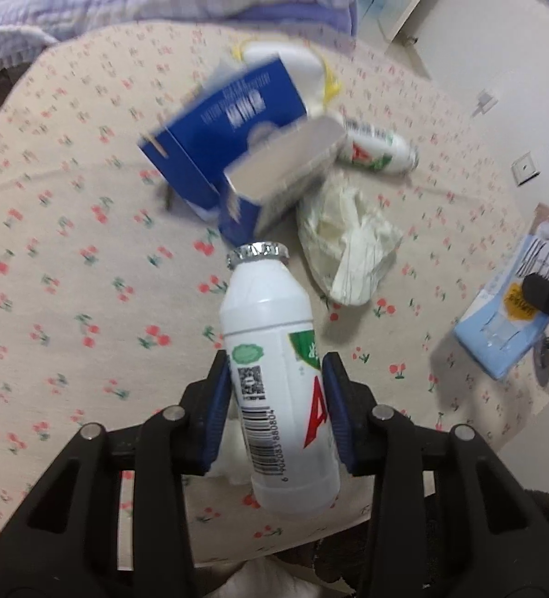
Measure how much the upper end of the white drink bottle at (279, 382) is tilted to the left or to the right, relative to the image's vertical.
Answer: 10° left
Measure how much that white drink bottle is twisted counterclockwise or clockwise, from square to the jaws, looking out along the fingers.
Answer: 11° CCW
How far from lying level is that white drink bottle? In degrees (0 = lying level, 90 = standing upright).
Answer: 4°
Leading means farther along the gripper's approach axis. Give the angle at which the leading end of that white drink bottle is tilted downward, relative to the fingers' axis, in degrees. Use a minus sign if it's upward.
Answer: -65
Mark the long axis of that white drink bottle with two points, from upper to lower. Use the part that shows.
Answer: (256, 242) and (303, 518)
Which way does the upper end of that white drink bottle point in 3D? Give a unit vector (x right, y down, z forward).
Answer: [-0.16, -0.98, 0.14]
